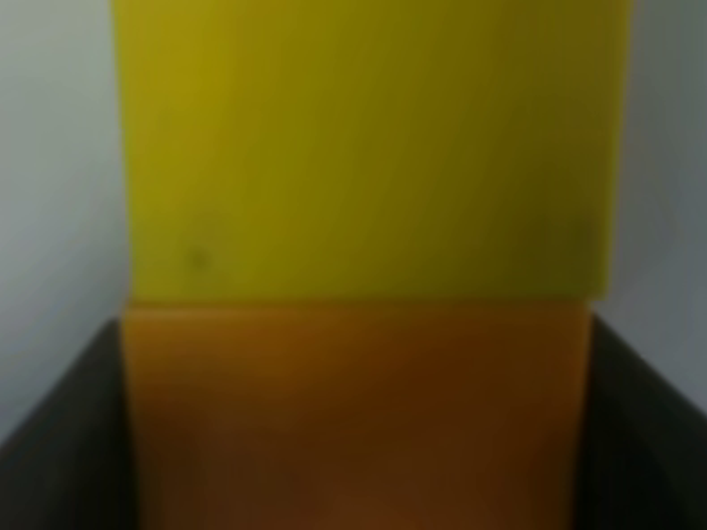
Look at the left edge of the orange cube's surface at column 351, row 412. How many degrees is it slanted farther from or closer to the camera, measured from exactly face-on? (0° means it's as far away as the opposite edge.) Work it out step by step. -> Normal (right, down, forward): x=0.02, y=0.49, z=-0.87
Result: closer to the camera by 1°
